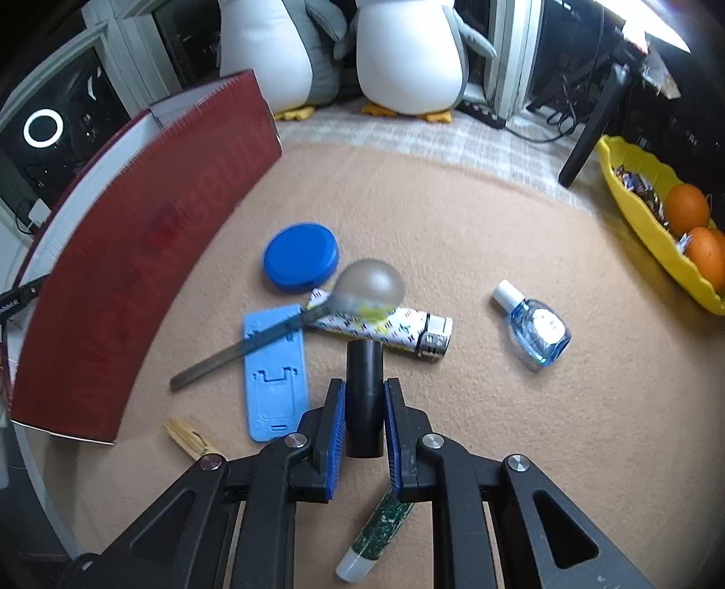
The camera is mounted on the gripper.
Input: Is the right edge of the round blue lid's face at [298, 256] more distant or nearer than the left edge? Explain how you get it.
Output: Normal (right, down, forward): x=-0.07, y=-0.42, z=-0.90
Result: nearer
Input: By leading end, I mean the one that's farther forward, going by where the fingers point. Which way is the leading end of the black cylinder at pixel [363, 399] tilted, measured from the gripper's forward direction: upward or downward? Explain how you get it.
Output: Ends: upper [362, 340]; lower [364, 458]
Axis, lower to upper (right, down, forward): x=-0.01, y=-0.94, z=0.34
Fingers: x=0.00, y=-0.19, z=0.98
Result: up
